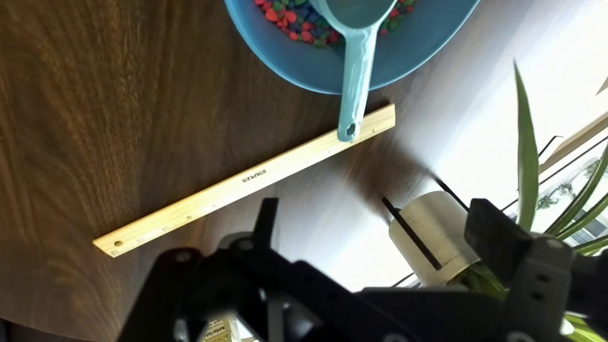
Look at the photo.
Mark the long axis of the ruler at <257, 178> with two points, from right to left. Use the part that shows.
<398, 112> and <98, 253>
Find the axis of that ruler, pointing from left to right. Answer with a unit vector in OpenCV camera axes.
(0.90, -0.43, 0.10)
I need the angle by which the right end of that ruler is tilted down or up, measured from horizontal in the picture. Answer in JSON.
{"direction": "up", "degrees": 25}
